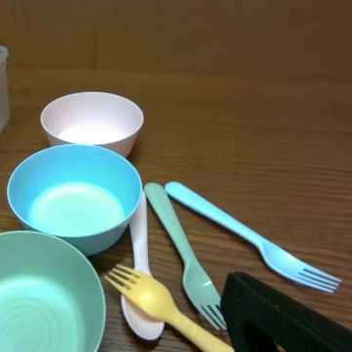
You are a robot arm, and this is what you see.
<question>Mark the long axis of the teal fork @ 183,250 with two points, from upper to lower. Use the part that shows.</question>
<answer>152,181 and 220,330</answer>
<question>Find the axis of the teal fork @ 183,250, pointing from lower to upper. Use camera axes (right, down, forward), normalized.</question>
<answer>x=-0.34, y=-0.63, z=0.70</answer>
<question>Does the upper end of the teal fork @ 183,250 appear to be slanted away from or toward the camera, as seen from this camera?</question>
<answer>Away</answer>
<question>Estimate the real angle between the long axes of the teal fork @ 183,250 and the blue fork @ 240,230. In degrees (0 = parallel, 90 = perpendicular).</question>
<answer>30 degrees</answer>
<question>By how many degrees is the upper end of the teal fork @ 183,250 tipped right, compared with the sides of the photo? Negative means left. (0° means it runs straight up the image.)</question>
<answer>-25</answer>
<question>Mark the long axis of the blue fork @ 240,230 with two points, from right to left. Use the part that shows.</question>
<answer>332,293 and 168,182</answer>
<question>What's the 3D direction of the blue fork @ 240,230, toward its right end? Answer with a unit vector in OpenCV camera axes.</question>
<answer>x=0.75, y=0.51, z=-0.41</answer>
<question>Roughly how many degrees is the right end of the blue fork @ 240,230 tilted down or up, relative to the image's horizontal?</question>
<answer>34 degrees down</answer>
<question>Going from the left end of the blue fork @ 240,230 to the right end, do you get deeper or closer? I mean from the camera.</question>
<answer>Closer</answer>
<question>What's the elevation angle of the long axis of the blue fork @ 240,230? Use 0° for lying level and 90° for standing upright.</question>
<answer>0 degrees</answer>
